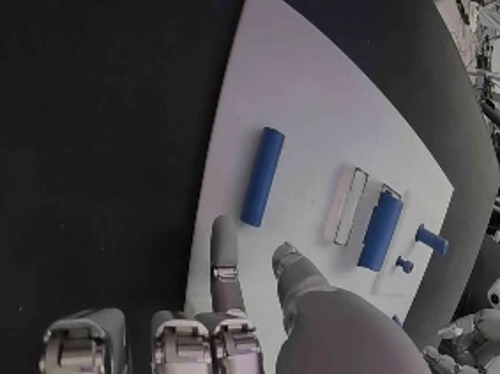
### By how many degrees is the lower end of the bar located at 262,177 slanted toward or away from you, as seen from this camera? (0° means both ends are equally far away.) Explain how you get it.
Ends: lower 249,225; upper 275,129
Axis, upper to lower (right, down, forward): x=-0.30, y=0.95, z=0.06
Result: away by 1 degree

